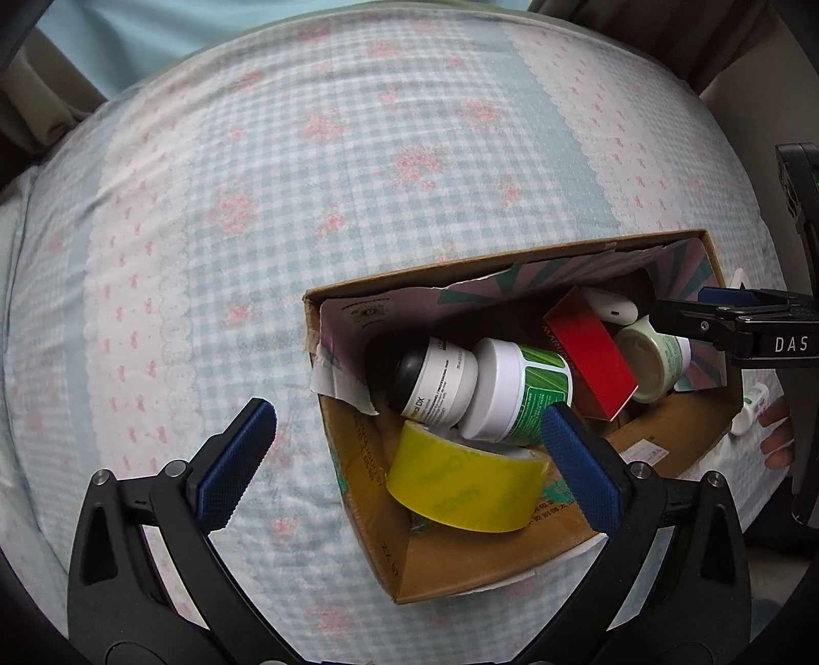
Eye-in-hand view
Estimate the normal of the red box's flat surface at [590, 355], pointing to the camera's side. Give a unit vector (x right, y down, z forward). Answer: x=0.00, y=-0.17, z=-0.99
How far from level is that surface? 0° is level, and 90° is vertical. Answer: 3°.
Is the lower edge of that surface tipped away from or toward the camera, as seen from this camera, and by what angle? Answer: Toward the camera by 7°.
